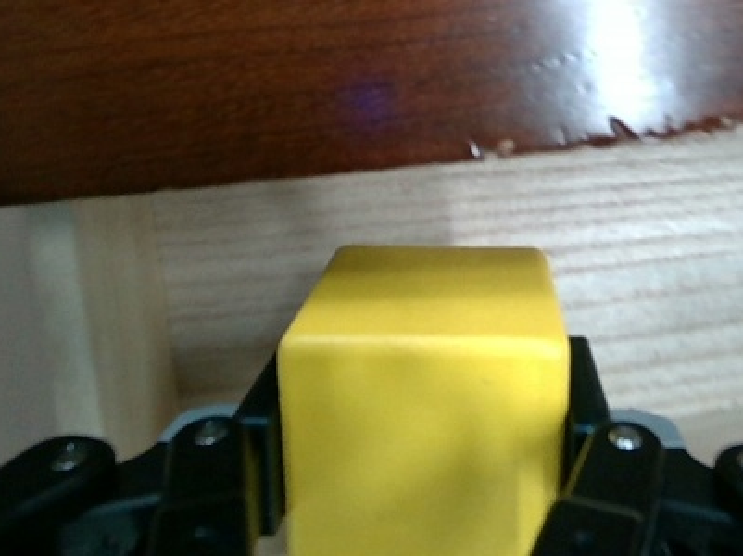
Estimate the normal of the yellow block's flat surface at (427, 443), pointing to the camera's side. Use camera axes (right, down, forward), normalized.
x=-0.15, y=0.35, z=-0.93
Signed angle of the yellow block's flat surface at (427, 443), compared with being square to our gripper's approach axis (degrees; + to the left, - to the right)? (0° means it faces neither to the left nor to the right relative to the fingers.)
0
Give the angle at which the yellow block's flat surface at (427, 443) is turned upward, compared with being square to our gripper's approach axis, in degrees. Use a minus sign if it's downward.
-1
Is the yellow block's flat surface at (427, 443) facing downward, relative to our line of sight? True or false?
True
